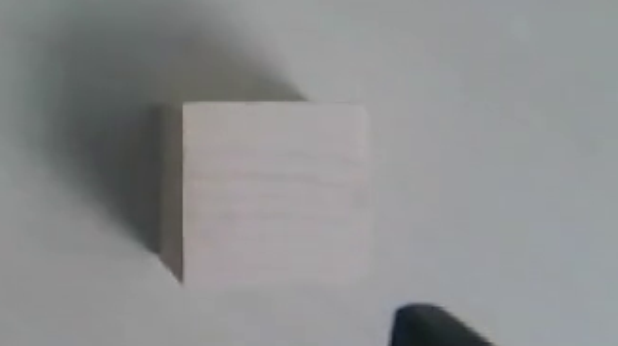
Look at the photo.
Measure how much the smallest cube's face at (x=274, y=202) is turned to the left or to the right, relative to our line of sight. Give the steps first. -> Normal (right, down, forward): x=0.28, y=0.09, z=-0.96
Result: Right by 14°
